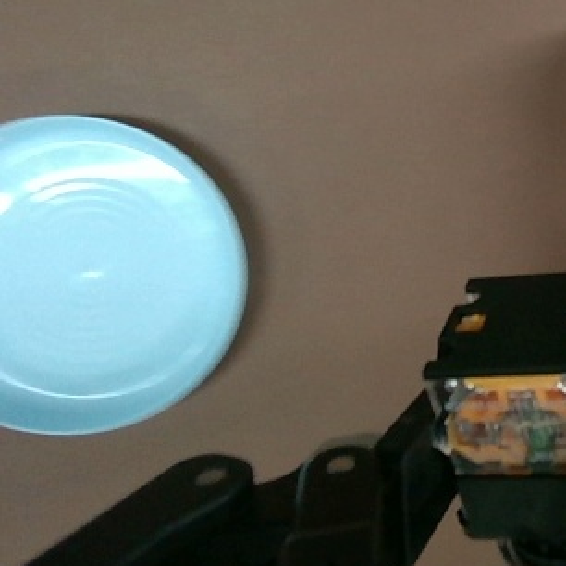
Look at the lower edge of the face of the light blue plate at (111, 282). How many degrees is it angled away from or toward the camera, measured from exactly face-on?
away by 14°
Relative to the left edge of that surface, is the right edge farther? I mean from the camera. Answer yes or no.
no
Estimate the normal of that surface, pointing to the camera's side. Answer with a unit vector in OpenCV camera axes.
x=-0.23, y=0.23, z=-0.94
